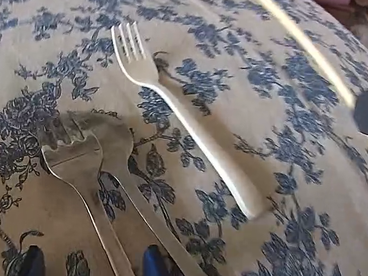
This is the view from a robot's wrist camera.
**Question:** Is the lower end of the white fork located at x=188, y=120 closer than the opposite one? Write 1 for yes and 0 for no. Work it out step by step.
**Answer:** Ends: lower x=261, y=215; upper x=106, y=32
Axis, upper to lower (right, down, forward): (0.56, 0.70, -0.45)
Result: 1

